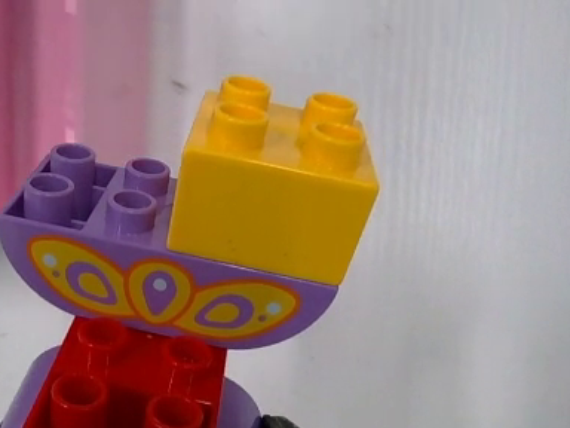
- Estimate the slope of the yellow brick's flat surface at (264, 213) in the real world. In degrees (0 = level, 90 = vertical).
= 28°
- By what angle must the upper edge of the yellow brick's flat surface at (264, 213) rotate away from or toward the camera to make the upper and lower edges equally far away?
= turn it 22° away from the camera
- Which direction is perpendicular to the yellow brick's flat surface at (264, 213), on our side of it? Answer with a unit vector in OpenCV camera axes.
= [-0.03, 0.38, -0.92]
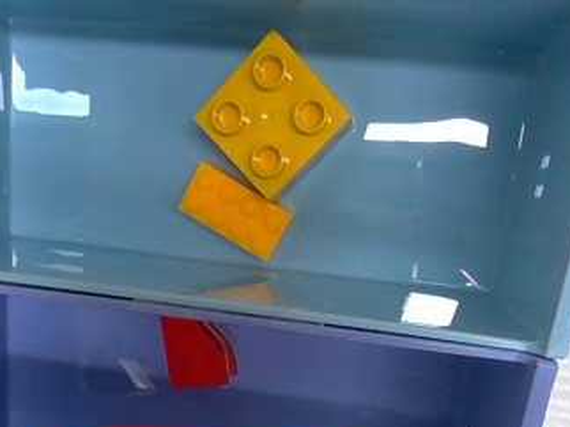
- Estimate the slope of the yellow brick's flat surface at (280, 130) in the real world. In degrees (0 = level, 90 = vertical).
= 3°
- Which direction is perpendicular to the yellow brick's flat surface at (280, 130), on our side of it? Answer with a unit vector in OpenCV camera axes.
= [-0.10, 0.00, -1.00]
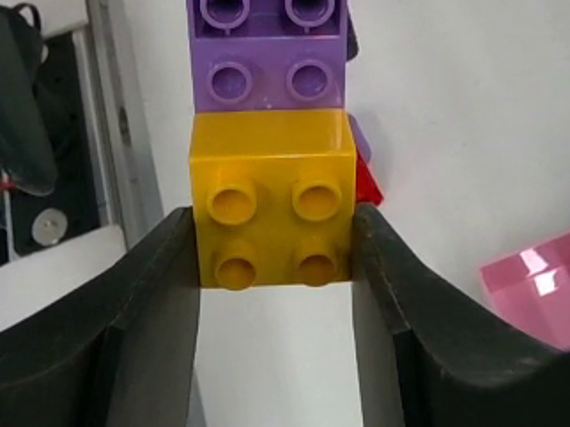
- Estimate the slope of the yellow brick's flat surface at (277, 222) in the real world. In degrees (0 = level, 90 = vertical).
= 51°
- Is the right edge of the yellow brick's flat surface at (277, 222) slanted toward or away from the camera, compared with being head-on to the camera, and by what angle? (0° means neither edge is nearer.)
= 2° away from the camera
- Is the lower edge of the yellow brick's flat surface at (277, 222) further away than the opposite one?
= yes
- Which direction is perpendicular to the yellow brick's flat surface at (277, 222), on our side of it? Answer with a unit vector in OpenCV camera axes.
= [0.04, 0.47, -0.88]
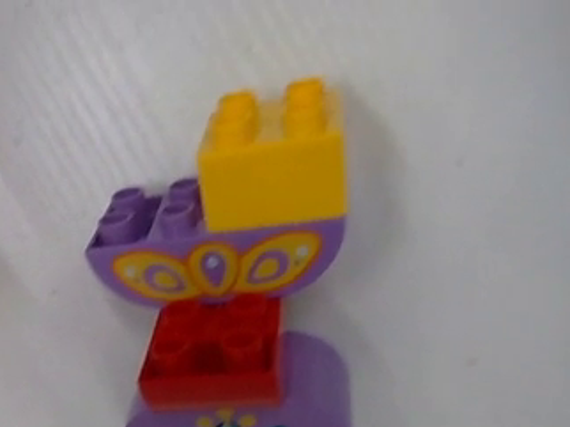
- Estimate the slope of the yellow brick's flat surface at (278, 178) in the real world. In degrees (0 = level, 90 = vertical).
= 18°
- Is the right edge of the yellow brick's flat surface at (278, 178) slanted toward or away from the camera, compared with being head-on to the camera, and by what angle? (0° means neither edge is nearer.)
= 7° toward the camera
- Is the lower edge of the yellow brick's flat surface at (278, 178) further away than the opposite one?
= yes
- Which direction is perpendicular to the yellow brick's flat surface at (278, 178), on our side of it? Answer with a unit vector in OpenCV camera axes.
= [-0.11, 0.41, -0.90]
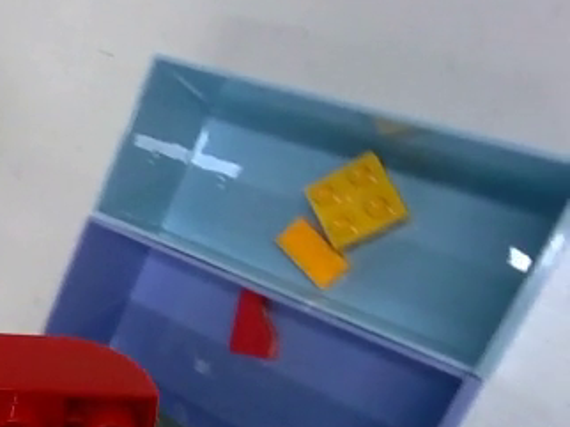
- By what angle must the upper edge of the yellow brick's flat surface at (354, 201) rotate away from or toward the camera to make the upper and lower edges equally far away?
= turn it 11° toward the camera
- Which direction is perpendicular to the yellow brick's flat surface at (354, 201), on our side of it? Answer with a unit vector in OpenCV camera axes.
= [-0.25, -0.18, -0.95]
